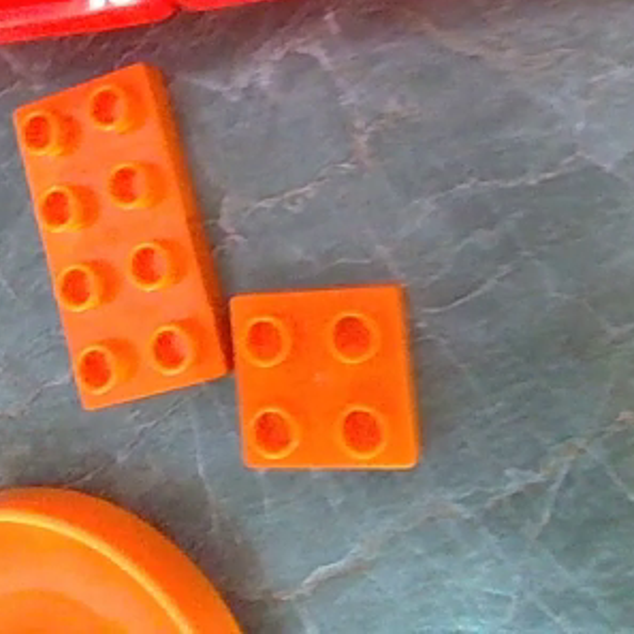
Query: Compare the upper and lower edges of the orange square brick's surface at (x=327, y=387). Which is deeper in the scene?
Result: the lower edge
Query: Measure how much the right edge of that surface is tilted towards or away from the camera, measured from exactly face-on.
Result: 11 degrees towards the camera
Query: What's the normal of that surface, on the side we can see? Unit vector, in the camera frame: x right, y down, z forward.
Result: x=-0.20, y=0.09, z=-0.98
